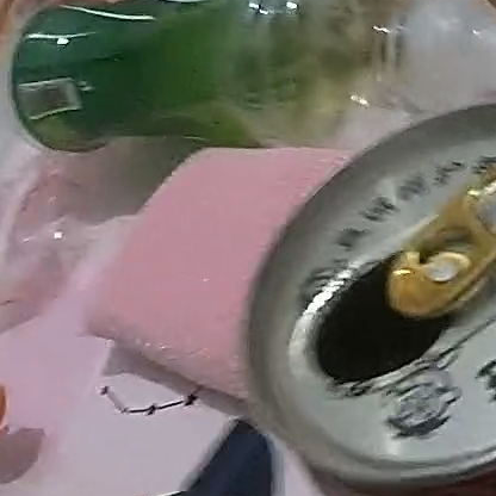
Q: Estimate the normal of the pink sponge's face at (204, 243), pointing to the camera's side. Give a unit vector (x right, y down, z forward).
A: x=-0.56, y=-0.60, z=-0.58
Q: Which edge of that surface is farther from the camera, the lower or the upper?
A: upper
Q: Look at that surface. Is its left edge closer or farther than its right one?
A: farther
